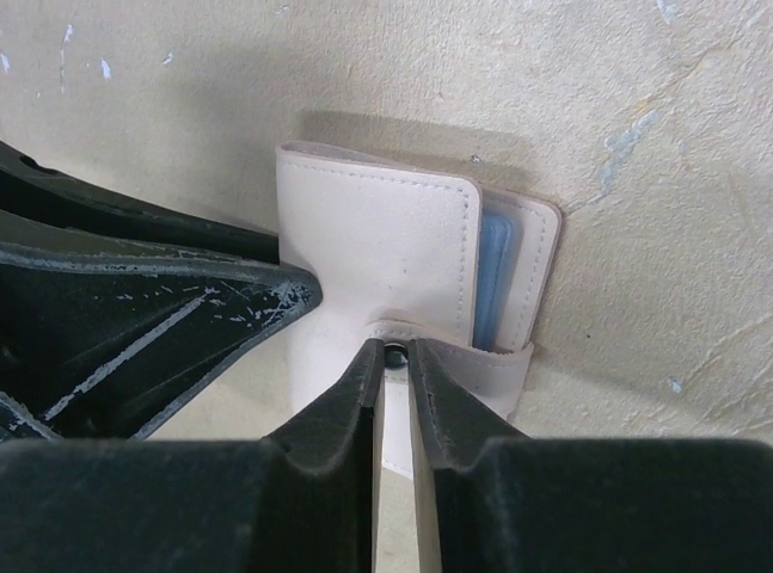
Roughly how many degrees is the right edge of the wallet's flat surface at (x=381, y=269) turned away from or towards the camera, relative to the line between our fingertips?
27 degrees towards the camera
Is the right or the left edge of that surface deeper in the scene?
The left edge
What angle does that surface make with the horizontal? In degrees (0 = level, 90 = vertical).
3 degrees
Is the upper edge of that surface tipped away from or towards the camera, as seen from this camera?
Towards the camera
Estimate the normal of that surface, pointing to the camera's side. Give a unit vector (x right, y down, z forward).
x=-0.48, y=0.43, z=-0.77
